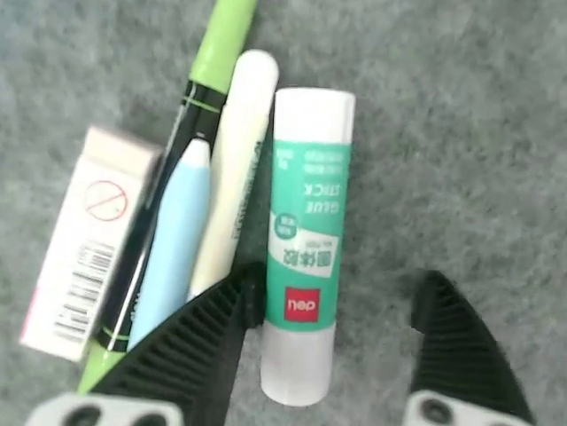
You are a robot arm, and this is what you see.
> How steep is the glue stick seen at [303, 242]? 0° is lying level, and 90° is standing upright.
3°
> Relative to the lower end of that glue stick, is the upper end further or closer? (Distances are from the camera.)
closer
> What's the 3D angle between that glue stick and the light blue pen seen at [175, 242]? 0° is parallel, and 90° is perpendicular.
14°
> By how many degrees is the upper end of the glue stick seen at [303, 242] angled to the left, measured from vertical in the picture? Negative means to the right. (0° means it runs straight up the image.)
-3
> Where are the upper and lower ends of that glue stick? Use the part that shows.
[312, 87] and [294, 406]
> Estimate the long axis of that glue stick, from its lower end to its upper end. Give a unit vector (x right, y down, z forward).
[0.04, -0.98, -0.19]
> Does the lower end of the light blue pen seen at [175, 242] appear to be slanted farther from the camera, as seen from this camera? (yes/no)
yes
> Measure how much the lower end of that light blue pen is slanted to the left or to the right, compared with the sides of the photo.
left by 15°
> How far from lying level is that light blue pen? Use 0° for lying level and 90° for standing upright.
2°
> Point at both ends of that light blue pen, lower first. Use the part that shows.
[146, 352] and [202, 140]
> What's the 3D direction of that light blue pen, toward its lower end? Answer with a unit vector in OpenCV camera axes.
[-0.29, 0.94, 0.16]
